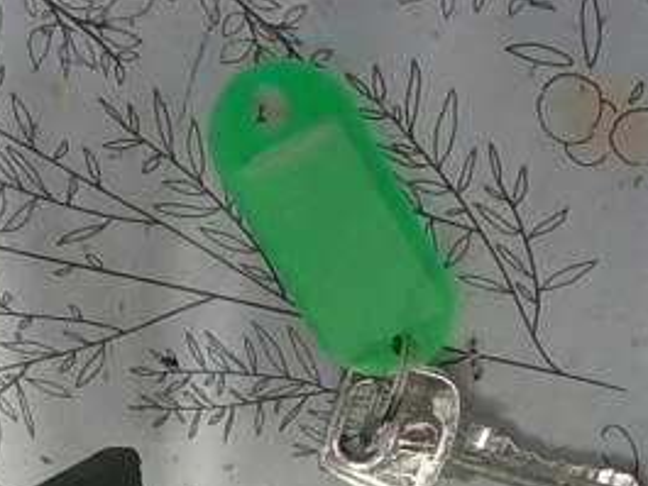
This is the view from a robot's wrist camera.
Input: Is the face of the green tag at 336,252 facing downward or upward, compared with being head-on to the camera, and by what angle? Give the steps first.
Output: Normal (right, down, forward): [-0.14, 0.24, -0.96]
Result: 15° down.
